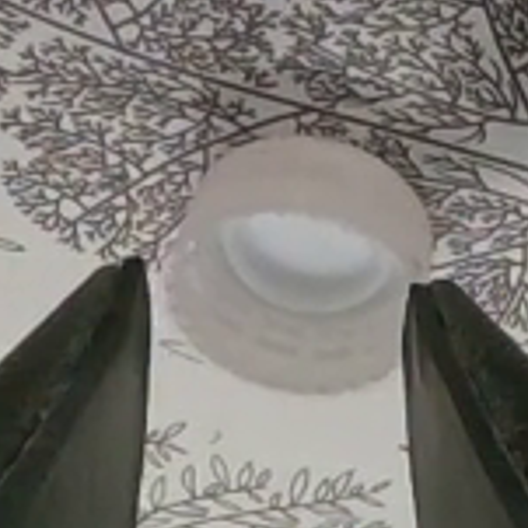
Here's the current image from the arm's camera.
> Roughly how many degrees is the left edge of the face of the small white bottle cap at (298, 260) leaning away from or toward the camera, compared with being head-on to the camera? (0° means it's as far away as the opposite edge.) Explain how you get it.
Normal (right, down, forward): [-0.20, 0.50, -0.84]
Result: 12° away from the camera
